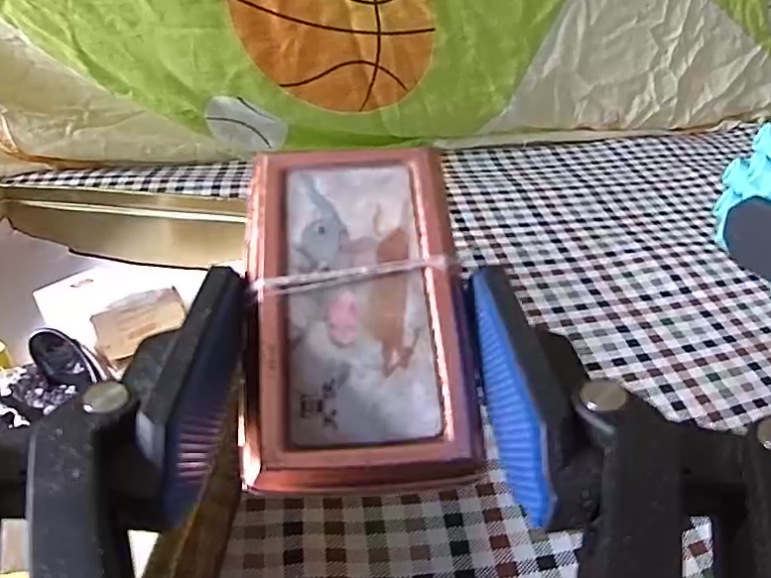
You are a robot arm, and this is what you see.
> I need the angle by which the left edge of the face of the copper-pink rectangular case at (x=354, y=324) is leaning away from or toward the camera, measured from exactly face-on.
Toward by 1°
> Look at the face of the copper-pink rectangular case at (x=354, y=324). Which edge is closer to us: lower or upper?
Lower
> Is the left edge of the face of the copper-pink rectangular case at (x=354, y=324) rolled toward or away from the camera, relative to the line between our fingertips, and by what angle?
0°
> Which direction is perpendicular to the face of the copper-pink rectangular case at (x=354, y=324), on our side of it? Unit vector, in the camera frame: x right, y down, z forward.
(0.07, -0.40, -0.91)
